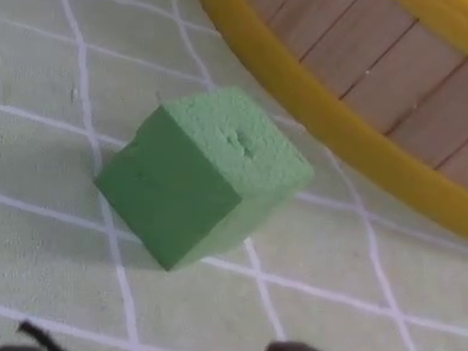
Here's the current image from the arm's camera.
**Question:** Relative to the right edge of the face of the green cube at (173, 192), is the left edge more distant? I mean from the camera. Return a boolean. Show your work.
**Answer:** Normal (right, down, forward): (-0.55, 0.19, -0.81)
Result: true

